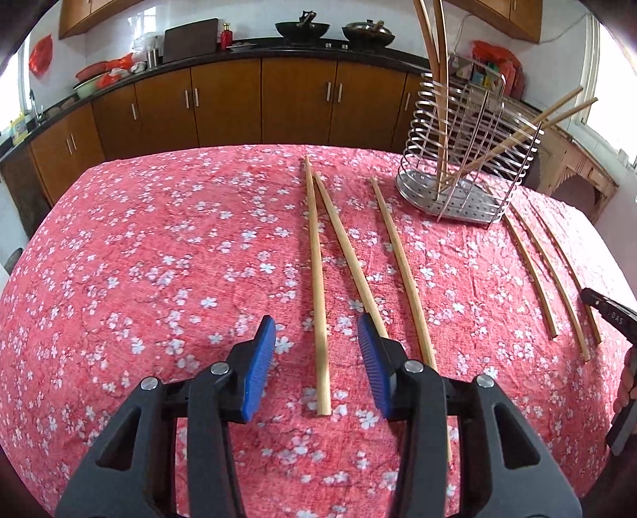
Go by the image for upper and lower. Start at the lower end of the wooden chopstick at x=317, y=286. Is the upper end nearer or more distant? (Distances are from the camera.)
more distant
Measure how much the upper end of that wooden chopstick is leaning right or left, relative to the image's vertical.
left by 4 degrees
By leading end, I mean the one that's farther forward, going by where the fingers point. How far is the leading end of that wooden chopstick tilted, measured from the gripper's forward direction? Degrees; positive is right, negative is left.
-4
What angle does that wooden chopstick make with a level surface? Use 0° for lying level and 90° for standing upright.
0 degrees
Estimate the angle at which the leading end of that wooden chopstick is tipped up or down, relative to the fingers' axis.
up by 34 degrees
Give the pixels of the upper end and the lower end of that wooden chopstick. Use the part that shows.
x=309, y=156 and x=326, y=416
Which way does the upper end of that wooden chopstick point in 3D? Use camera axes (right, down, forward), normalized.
x=-0.06, y=-0.76, z=0.65
